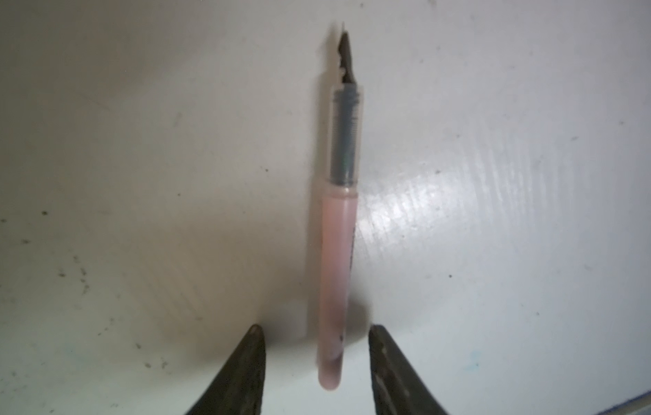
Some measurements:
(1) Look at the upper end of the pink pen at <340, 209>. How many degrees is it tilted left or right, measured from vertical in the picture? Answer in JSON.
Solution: {"direction": "right", "degrees": 4}
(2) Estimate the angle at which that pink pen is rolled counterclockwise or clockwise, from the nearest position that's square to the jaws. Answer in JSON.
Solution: {"direction": "clockwise", "degrees": 2}
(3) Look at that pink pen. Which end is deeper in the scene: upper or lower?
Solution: Lower.
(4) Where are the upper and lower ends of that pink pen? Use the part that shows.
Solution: <351, 31> and <328, 389>
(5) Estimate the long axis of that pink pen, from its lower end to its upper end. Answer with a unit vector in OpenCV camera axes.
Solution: [0.05, -0.95, -0.30]
